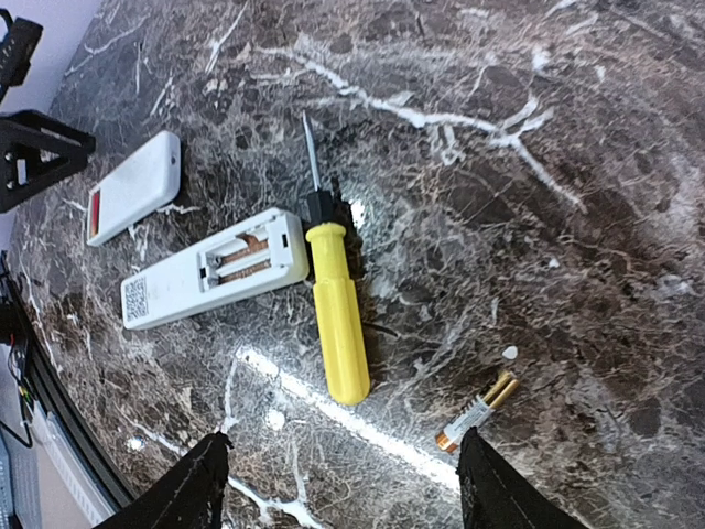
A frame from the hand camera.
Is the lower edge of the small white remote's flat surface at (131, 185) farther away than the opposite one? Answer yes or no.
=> no
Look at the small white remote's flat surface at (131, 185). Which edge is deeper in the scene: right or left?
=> left
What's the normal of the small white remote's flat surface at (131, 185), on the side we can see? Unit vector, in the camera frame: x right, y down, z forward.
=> x=-0.43, y=-0.09, z=-0.90
